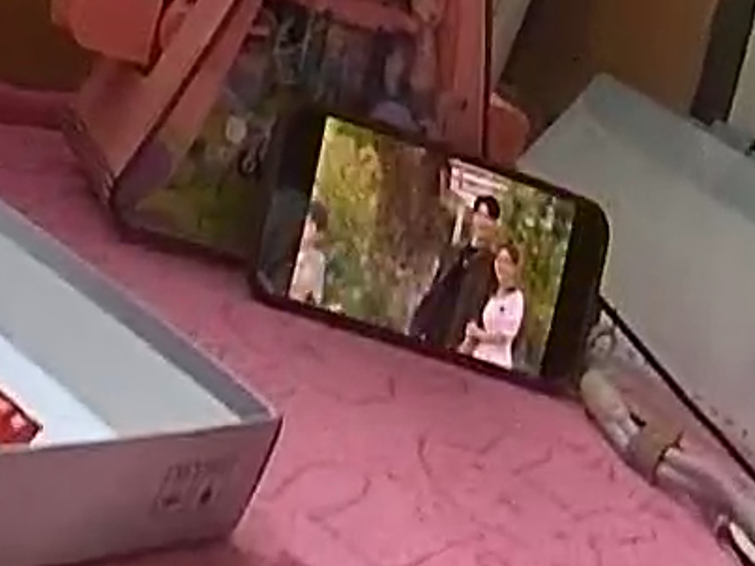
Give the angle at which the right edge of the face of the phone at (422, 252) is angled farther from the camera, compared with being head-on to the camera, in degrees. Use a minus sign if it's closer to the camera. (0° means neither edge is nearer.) 24
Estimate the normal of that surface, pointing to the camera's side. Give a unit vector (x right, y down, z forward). (0.37, 0.03, -0.93)
